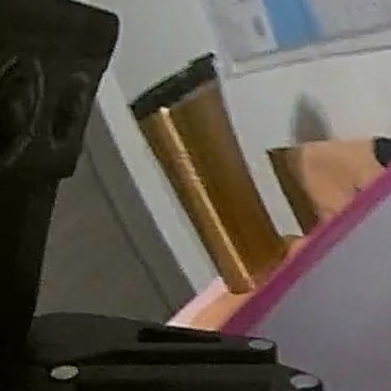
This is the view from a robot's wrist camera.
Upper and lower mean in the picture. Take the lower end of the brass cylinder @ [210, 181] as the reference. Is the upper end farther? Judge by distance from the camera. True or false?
false
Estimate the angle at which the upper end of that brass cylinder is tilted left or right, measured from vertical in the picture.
23 degrees left
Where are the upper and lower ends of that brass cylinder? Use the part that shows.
[169, 75] and [258, 285]
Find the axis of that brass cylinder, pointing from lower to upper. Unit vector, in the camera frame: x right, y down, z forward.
[-0.44, -0.84, -0.31]
